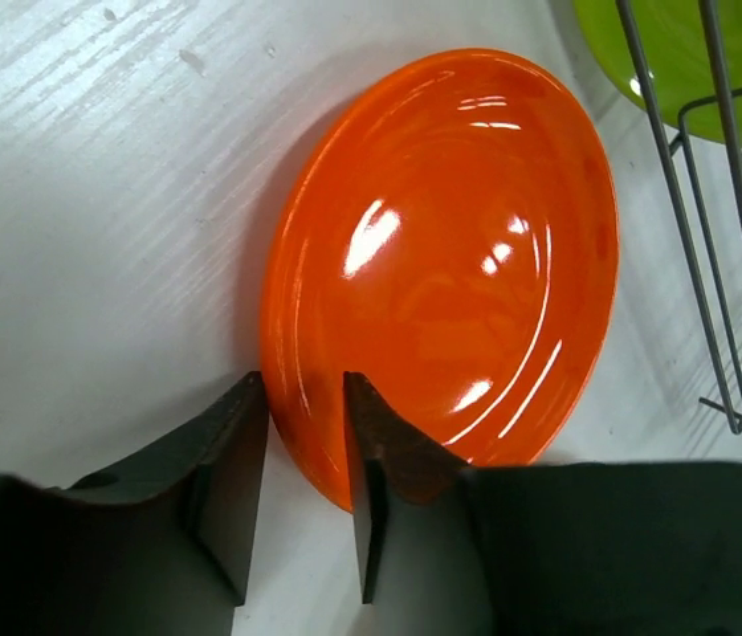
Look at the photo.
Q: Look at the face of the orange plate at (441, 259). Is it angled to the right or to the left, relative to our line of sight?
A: right
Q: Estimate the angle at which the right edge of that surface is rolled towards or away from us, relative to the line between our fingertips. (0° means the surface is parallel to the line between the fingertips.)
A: 28 degrees away
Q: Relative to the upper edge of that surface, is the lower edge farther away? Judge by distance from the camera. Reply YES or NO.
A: YES
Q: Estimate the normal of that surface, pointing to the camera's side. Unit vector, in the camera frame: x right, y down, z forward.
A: (0.55, 0.24, -0.80)
